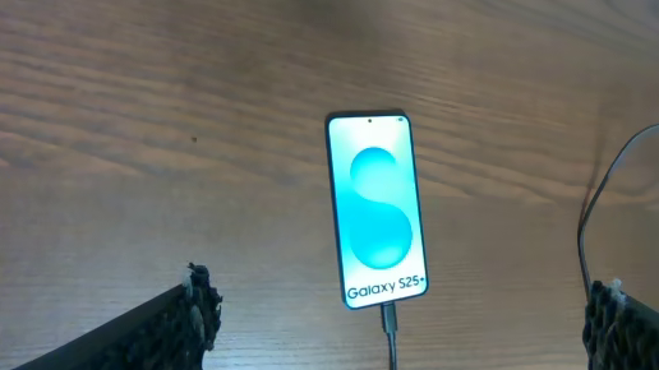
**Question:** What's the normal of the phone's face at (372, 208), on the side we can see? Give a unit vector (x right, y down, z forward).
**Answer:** x=0.20, y=-0.05, z=-0.98

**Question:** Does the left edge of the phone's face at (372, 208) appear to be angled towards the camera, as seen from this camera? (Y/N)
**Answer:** Y

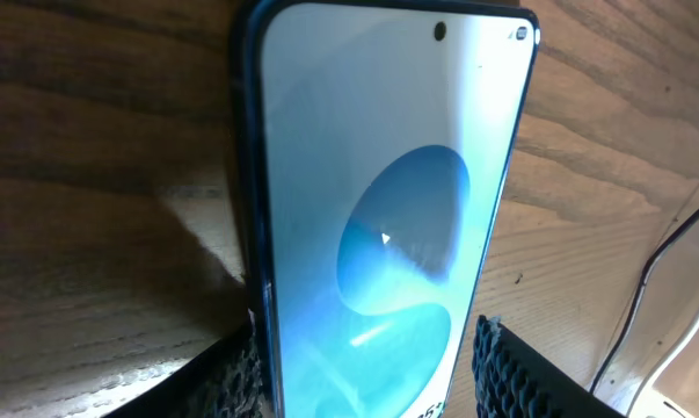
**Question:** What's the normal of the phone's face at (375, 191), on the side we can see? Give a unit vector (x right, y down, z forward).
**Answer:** x=0.51, y=0.41, z=-0.75

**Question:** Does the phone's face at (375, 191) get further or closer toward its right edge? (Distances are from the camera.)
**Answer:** further

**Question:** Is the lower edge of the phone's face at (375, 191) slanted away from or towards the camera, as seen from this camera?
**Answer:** away

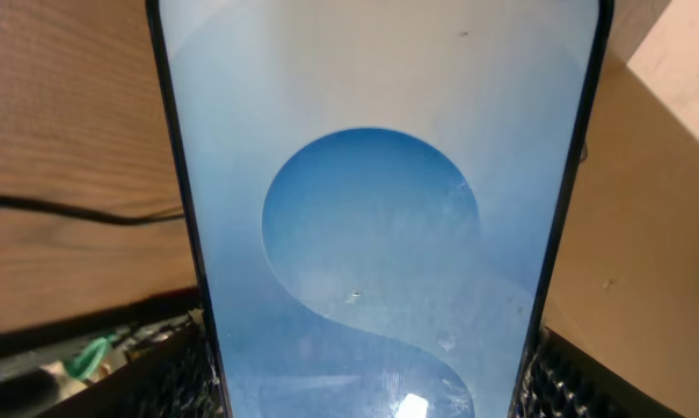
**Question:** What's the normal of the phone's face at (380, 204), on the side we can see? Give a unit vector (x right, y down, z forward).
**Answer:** x=-0.09, y=0.37, z=-0.92

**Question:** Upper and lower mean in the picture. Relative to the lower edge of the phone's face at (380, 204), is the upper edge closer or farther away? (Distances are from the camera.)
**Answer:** closer

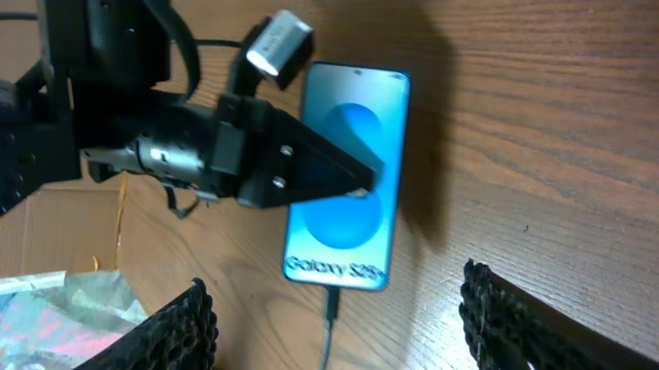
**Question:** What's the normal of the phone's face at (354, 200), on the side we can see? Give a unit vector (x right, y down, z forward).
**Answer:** x=-0.08, y=0.00, z=-1.00

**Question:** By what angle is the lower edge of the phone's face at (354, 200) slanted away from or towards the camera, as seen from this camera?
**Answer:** 3° away

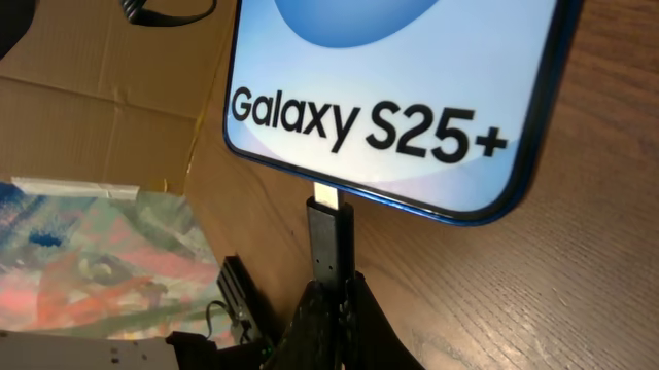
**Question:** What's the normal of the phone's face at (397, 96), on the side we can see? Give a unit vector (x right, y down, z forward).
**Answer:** x=-0.52, y=-0.01, z=-0.85

